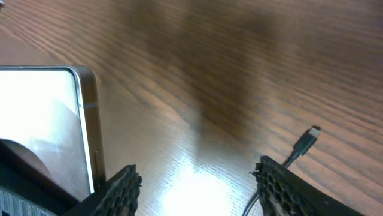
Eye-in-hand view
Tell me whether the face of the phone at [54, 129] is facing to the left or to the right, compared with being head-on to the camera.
To the left.
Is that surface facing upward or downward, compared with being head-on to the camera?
Downward.
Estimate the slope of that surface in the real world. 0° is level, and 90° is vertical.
6 degrees.
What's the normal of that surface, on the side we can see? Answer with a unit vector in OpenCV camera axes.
[-0.33, 0.09, -0.94]
